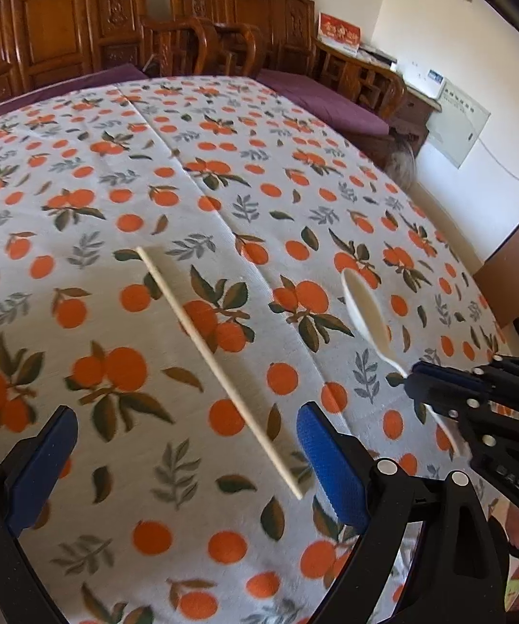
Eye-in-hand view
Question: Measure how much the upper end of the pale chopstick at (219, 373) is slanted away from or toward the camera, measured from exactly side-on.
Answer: 12° away.

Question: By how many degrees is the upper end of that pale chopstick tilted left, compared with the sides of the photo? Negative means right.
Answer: 33

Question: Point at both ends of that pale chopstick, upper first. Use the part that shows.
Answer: (137, 247) and (301, 499)

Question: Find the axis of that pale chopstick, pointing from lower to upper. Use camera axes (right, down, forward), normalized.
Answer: (-0.58, -0.77, 0.25)

